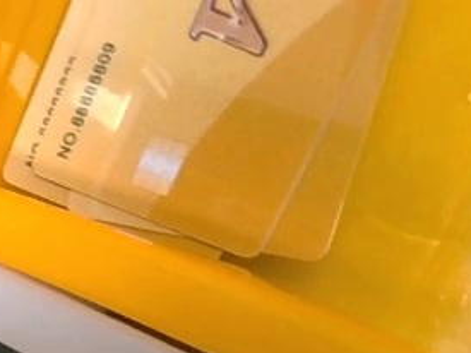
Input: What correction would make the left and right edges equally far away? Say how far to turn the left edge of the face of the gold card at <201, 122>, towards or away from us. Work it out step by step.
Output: Normal (right, down, forward): [-0.17, -0.23, -0.96]
Result: turn it 13 degrees towards us
